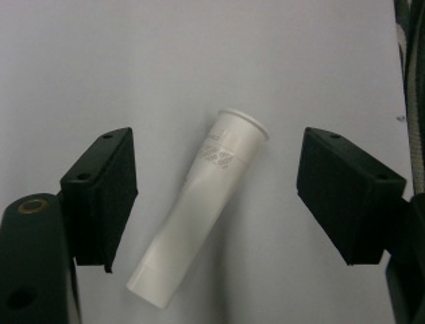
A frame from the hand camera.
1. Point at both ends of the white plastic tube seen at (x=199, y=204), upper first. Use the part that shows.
(x=248, y=115) and (x=147, y=301)
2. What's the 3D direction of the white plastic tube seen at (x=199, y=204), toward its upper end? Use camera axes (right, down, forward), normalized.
(0.48, -0.87, 0.10)
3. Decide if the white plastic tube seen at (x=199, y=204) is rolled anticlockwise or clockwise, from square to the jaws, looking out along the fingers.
clockwise
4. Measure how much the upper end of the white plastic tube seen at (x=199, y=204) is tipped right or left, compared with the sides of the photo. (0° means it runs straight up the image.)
29 deg right
